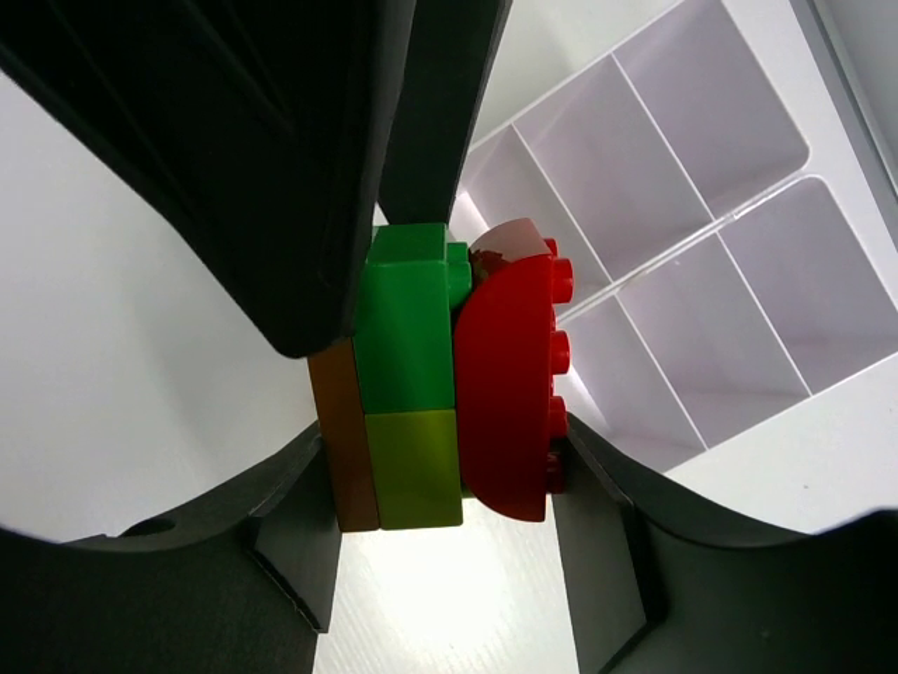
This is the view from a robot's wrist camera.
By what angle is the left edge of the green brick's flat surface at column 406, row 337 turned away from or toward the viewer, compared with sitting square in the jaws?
0°
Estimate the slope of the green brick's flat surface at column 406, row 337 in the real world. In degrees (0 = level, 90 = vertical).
32°
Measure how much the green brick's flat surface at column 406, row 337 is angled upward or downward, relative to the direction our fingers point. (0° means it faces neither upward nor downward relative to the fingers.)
25° up
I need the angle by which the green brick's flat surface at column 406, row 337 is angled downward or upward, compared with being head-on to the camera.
24° down
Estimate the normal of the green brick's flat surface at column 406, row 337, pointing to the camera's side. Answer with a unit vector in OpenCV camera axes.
(0.00, 0.40, -0.92)
